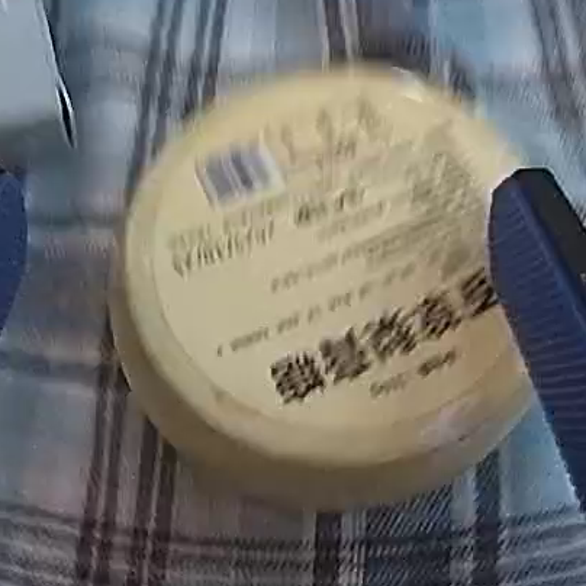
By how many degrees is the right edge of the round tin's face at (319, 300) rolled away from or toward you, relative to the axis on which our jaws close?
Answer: toward by 2°
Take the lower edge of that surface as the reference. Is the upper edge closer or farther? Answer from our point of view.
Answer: farther
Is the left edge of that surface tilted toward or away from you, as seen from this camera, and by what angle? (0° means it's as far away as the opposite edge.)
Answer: toward by 2°
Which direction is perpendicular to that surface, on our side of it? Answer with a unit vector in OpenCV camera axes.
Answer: (0.01, -0.29, -0.96)
